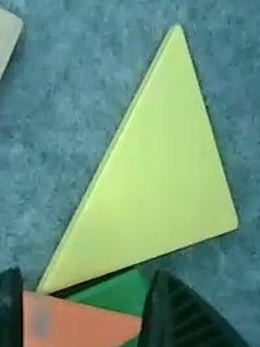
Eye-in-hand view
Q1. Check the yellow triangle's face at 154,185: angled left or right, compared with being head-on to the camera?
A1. right

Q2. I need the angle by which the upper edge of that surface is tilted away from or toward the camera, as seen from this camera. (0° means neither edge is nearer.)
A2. 3 degrees away

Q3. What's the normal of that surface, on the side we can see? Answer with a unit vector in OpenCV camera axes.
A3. x=0.33, y=-0.07, z=-0.94

